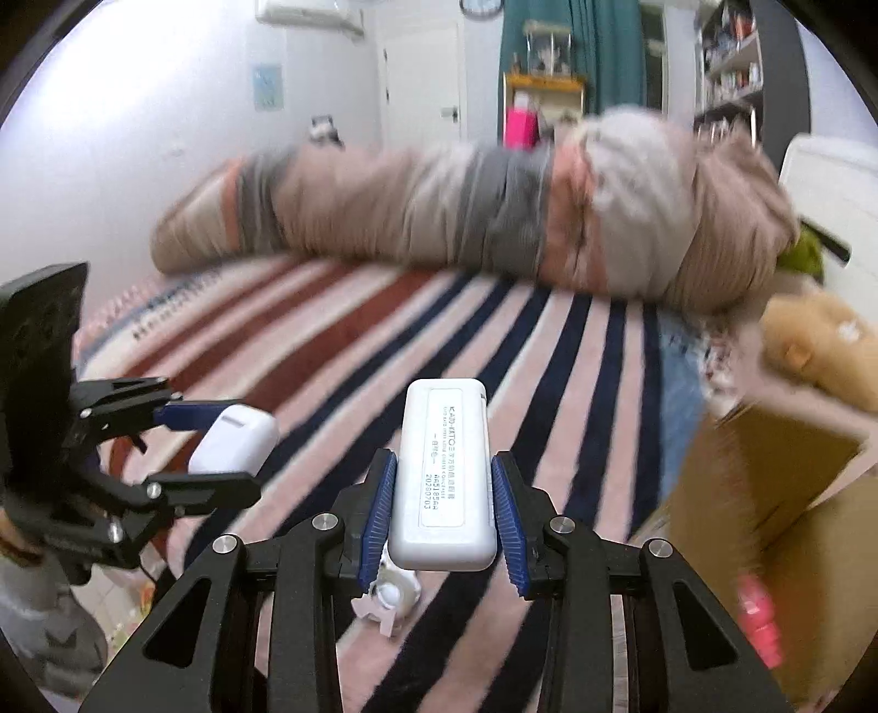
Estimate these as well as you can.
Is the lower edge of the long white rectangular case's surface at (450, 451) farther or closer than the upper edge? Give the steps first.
Normal (right, down, forward): x=-0.01, y=-0.77, z=-0.64
Result: closer
